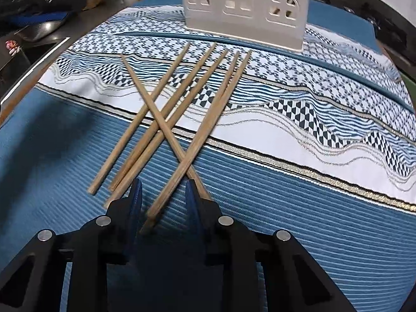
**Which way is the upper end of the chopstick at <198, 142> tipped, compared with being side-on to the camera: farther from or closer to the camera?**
Farther.

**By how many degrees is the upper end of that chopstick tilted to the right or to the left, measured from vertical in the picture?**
32 degrees right.

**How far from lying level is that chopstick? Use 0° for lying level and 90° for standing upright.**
2 degrees.

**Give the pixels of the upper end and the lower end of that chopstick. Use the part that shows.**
<250, 50> and <139, 231>

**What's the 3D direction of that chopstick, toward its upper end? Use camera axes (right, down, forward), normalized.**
[0.44, -0.78, 0.45]

